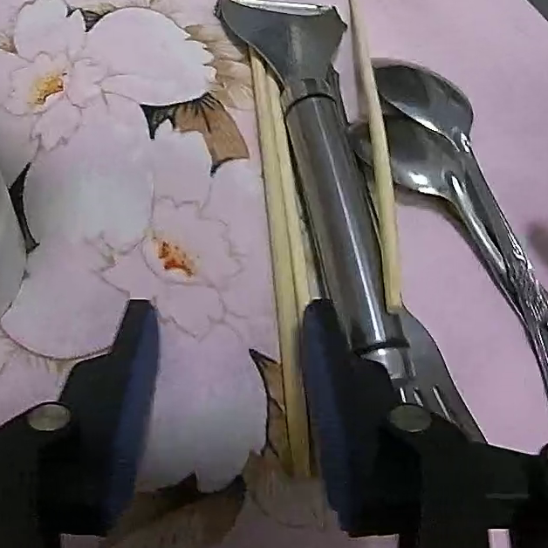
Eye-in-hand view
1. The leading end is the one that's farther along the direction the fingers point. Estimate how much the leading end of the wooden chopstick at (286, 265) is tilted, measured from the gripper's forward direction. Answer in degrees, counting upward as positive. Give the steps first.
Ends: upper (264, 51); lower (300, 478)
Axis, lower to upper (right, down, forward): (-0.07, -0.89, 0.45)
Fingers: (-0.10, -0.43, 0.90)
Result: 38
